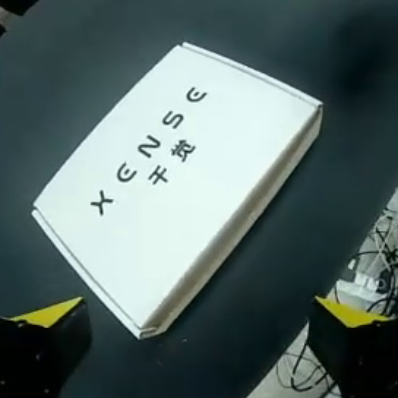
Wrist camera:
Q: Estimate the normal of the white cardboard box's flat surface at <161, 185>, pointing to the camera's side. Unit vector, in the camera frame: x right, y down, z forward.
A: (-0.23, -0.34, -0.91)
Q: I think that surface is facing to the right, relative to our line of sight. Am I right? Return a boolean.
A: False
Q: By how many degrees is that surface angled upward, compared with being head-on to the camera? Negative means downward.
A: 24
